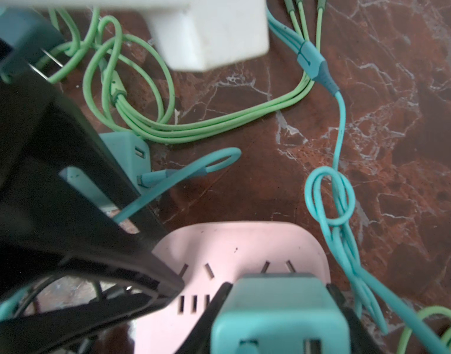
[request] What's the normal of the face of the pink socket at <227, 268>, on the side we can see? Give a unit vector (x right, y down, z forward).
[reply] [-0.20, -0.21, -0.96]
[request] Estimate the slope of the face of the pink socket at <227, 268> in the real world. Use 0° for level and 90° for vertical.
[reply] 2°.
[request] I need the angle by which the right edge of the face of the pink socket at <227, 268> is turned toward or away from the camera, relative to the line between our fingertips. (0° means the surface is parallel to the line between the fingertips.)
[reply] Away by 2°.
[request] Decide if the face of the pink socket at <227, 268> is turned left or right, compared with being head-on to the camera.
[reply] Left.
